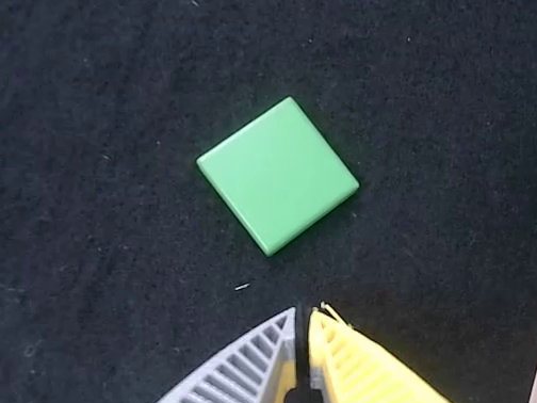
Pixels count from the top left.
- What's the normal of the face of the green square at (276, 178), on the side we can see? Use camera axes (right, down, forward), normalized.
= [-0.02, -0.21, -0.98]
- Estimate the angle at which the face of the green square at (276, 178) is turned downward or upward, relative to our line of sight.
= 15 degrees upward
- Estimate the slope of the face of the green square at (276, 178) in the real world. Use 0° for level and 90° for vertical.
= 0 degrees
